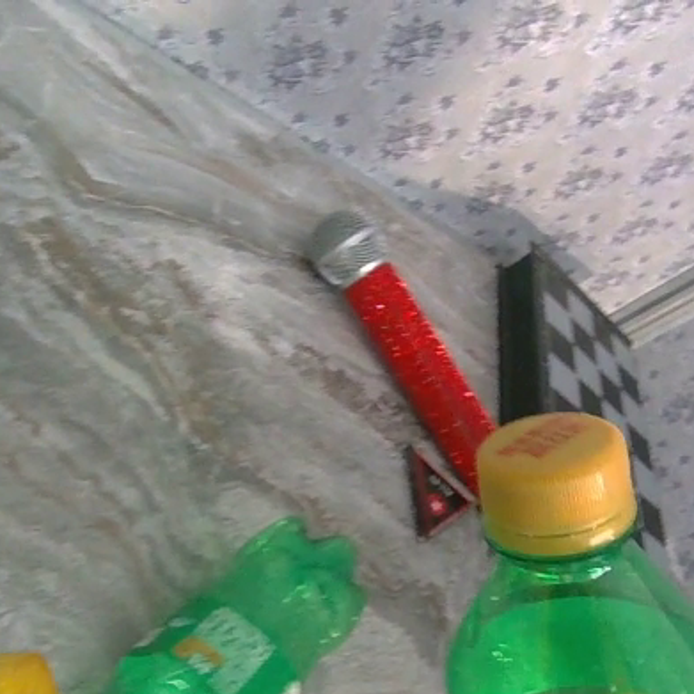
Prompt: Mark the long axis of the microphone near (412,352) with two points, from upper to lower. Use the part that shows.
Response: (327,217) and (495,483)

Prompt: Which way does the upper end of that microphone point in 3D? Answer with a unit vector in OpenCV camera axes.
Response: [-0.54, -0.84, -0.03]

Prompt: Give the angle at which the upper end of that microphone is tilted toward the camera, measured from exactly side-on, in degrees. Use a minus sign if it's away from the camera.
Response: 5

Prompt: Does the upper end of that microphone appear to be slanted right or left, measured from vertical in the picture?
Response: Left.

